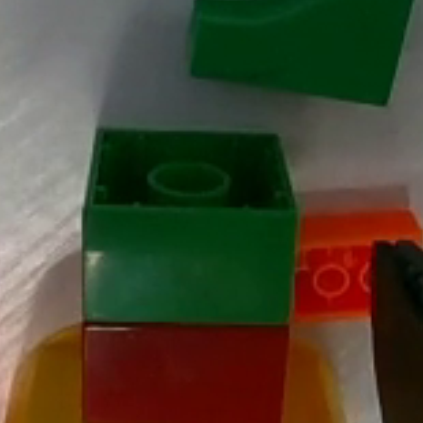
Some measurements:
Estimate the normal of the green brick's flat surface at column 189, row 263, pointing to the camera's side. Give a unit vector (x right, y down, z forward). [0.03, 0.41, -0.91]
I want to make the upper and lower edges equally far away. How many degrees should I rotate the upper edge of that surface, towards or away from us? Turn it 27° away from us.
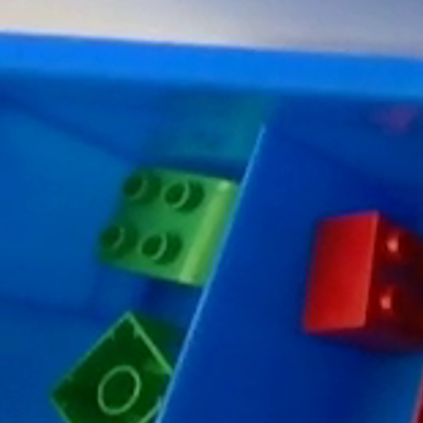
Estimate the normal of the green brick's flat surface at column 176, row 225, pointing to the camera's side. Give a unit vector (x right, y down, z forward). [-0.64, -0.30, -0.70]
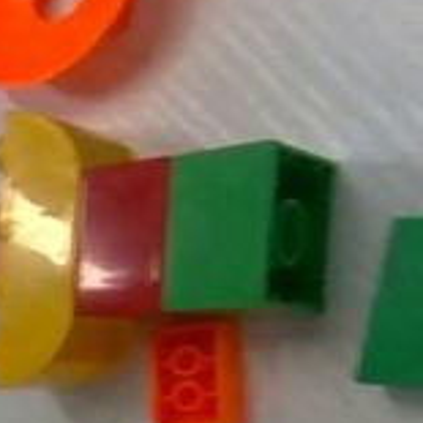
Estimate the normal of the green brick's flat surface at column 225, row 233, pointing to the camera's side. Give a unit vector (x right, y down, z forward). [-0.38, -0.15, -0.91]
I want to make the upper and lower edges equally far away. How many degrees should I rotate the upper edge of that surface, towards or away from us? Turn it 8° towards us.
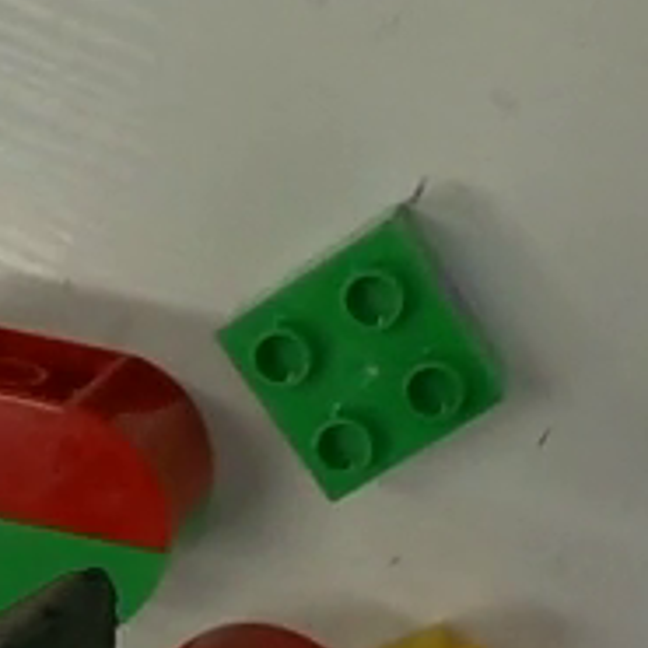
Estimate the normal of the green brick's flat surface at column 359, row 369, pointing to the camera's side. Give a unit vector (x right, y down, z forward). [-0.11, 0.18, -0.98]
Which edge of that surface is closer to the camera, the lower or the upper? Upper.
